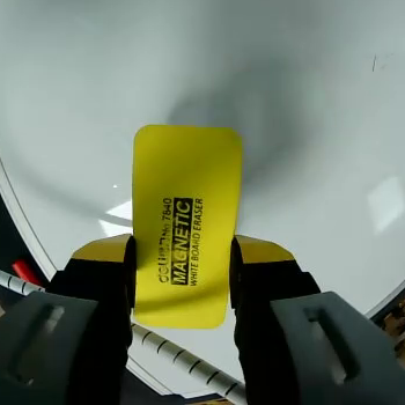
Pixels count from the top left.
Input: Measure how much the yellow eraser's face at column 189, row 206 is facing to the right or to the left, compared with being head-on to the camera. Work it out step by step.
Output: Normal (right, down, forward): (0.05, 0.17, -0.98)
Result: 0 deg
